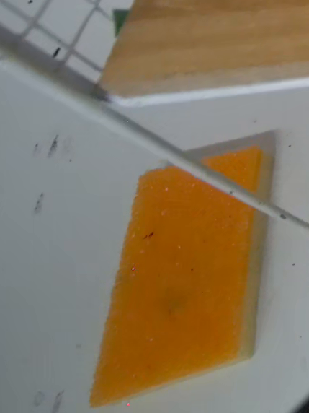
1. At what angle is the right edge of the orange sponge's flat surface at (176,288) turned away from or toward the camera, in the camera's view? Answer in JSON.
{"direction": "toward", "degrees": 30}
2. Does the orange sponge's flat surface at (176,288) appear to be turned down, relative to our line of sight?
Nope
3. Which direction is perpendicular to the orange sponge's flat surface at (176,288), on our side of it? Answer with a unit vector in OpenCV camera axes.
(-0.51, -0.29, -0.81)
